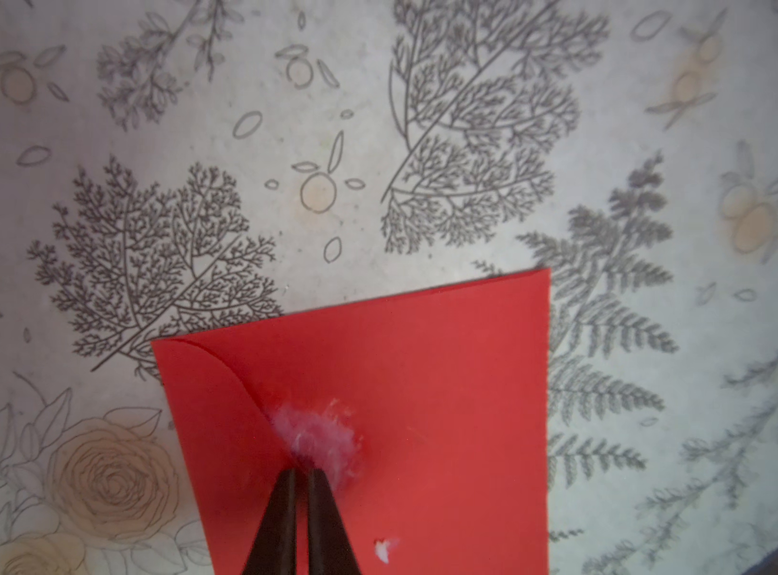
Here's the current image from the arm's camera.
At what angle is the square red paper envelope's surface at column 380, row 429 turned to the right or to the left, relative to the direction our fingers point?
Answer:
Right by 3°.
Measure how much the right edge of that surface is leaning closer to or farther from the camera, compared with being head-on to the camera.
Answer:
Farther by 17°.
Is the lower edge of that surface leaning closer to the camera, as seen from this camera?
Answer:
No.
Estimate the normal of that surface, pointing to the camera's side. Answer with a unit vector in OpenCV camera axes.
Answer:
(0.29, 0.19, -0.94)
